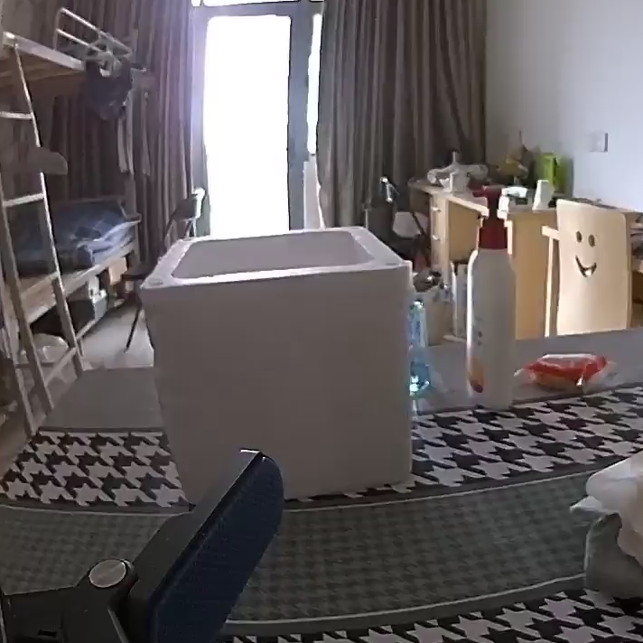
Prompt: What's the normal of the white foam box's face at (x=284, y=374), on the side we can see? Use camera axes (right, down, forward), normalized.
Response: x=0.11, y=0.31, z=-0.94

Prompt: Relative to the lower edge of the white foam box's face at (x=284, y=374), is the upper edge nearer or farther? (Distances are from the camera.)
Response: Nearer

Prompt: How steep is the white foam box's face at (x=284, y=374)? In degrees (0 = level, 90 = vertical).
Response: 89°

